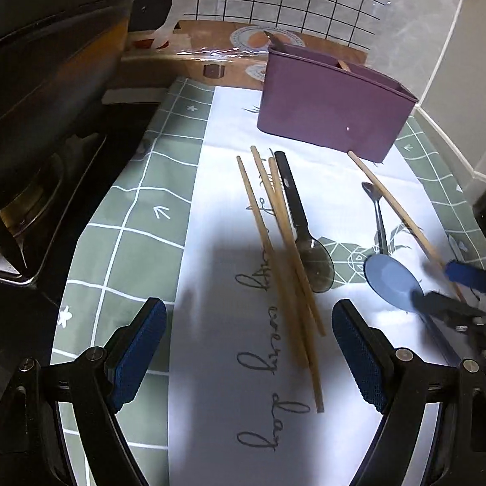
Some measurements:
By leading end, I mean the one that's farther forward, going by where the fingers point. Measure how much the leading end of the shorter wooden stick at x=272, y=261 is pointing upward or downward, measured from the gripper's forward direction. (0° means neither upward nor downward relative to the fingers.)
Up by 38 deg.
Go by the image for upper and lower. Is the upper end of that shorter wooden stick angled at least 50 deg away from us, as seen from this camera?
No.
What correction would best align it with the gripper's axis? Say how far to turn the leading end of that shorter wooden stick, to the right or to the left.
Turn it right by 16 deg.
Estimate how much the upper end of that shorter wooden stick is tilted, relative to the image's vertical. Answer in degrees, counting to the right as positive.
-18
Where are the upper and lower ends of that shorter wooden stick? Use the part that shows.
x=238, y=156 and x=305, y=366
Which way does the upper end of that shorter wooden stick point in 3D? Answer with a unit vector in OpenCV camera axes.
x=-0.21, y=-0.81, z=0.54
